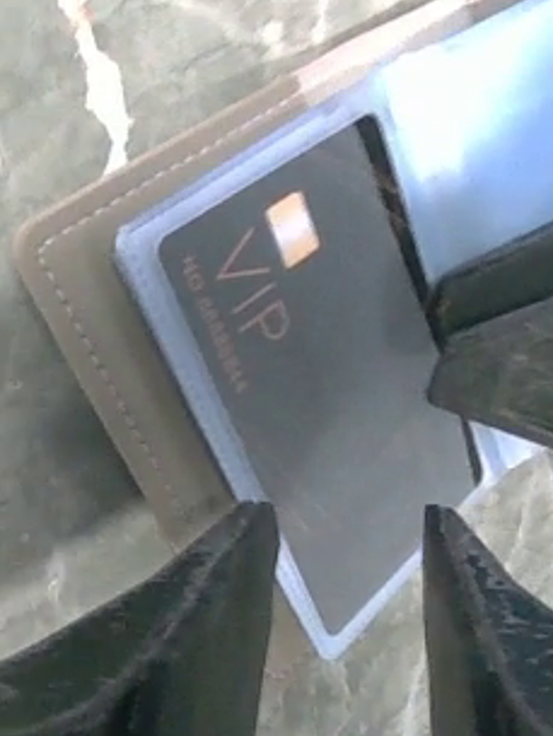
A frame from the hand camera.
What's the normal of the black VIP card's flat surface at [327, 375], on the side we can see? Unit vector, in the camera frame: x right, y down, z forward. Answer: [0.51, 0.22, -0.83]
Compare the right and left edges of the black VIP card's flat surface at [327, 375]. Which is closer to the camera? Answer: Left
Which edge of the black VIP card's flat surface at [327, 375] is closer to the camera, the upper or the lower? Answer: Upper
